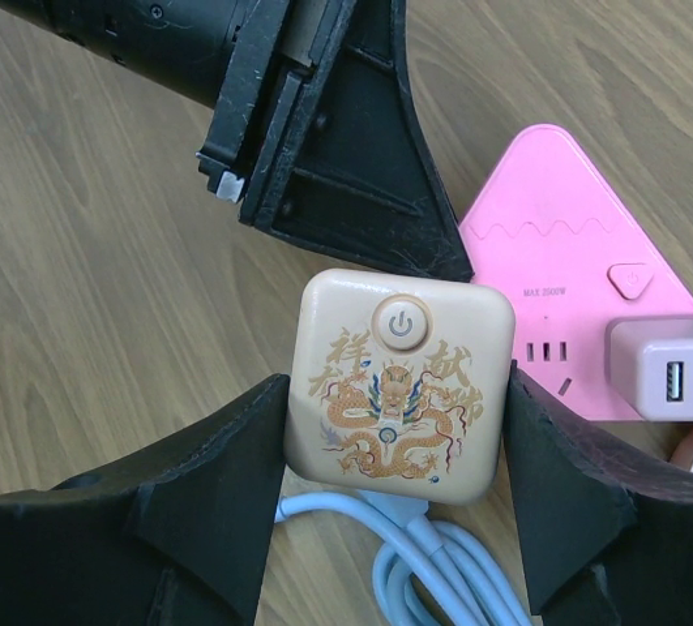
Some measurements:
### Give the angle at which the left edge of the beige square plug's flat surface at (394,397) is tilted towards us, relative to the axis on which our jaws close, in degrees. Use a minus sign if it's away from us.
-3

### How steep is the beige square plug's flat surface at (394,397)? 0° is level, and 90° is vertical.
15 degrees.

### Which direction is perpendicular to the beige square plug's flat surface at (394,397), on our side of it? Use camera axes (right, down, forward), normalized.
x=-0.19, y=-0.04, z=-0.98

